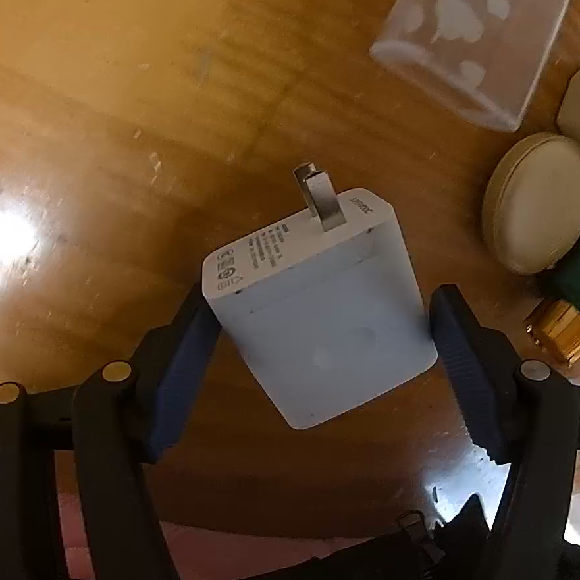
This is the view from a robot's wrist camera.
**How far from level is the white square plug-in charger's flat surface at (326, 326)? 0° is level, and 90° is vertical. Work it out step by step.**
Normal (right, down, forward): [0.13, 0.48, -0.87]
Up: [0.18, 0.47, -0.86]
Result: 3°

